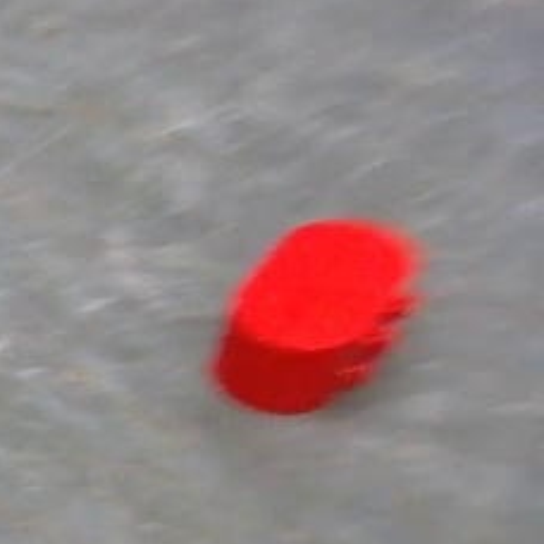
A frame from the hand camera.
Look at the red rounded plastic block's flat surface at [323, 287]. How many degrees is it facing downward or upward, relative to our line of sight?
45° up
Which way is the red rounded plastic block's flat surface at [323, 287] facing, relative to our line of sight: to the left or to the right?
right
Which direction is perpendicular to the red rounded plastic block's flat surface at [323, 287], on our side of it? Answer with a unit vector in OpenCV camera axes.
[0.16, -0.71, -0.69]
